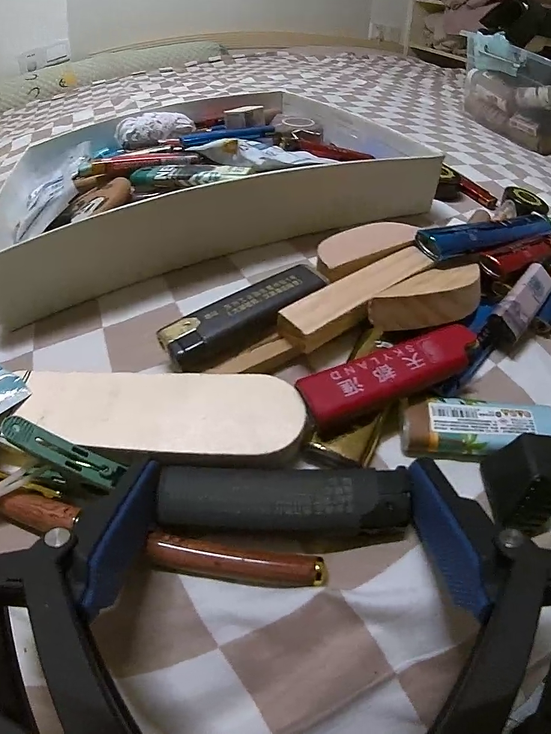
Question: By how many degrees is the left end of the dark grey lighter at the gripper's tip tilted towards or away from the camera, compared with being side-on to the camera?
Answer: away from the camera by 1 degree

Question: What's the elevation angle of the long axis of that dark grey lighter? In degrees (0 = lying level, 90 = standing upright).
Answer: 5 degrees

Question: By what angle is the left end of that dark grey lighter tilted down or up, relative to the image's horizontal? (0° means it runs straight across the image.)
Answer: up by 1 degree

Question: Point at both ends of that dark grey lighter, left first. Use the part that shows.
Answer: x=156, y=497 and x=412, y=500

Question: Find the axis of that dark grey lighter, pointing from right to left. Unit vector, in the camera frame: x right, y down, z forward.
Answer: (-1.00, -0.01, 0.04)

